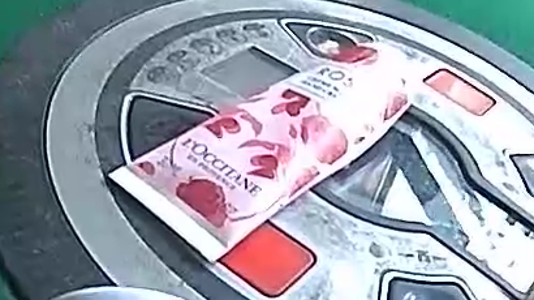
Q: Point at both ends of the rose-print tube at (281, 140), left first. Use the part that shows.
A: (144, 230) and (418, 53)
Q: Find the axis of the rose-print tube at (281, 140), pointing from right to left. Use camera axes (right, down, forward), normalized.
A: [-0.60, 0.39, -0.70]
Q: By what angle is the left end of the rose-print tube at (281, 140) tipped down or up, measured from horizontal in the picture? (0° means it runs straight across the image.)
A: down by 33°
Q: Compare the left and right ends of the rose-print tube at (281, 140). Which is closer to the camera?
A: left
